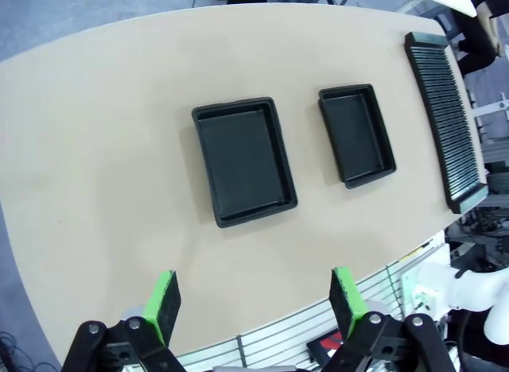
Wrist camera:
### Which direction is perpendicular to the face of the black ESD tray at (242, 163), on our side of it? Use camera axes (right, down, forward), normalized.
[0.30, -0.04, -0.95]

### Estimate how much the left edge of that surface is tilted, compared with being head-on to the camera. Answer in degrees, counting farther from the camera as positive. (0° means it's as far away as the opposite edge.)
-15

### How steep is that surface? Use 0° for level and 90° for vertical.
0 degrees

